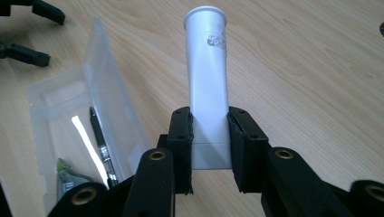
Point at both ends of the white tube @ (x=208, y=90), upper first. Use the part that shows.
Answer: (x=203, y=6) and (x=213, y=169)
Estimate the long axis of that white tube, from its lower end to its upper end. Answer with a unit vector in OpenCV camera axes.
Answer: [-0.05, -0.98, 0.18]
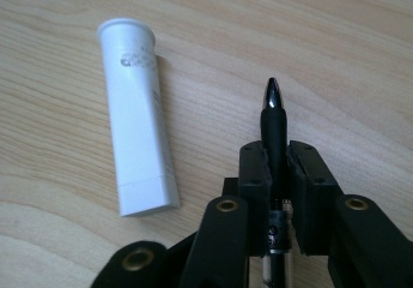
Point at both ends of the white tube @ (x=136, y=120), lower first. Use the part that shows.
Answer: (x=149, y=213) and (x=123, y=18)
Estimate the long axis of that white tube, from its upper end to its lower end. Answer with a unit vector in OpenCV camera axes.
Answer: [0.19, 0.94, -0.29]
